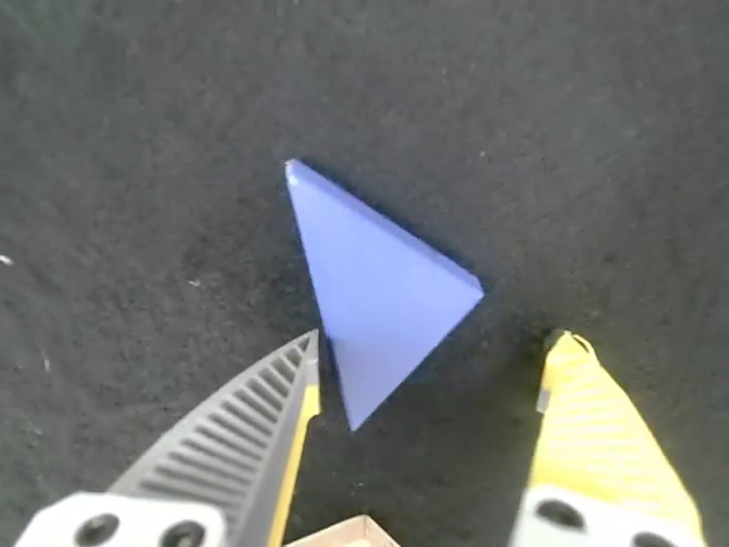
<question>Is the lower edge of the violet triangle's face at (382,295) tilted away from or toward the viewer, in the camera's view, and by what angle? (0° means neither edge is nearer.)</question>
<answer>Away from the viewer by 33 deg.</answer>
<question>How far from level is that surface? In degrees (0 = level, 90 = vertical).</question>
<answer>2 deg.</answer>
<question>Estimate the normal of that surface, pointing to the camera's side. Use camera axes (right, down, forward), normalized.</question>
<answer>(-0.01, 0.50, -0.86)</answer>
